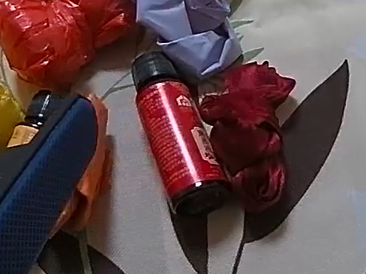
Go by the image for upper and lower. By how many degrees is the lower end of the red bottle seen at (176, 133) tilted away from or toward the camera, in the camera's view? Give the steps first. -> Ends: lower (207, 213); upper (149, 52)
Axis, upper to lower (right, down, forward): x=0.28, y=0.79, z=-0.54
Result: 35 degrees toward the camera
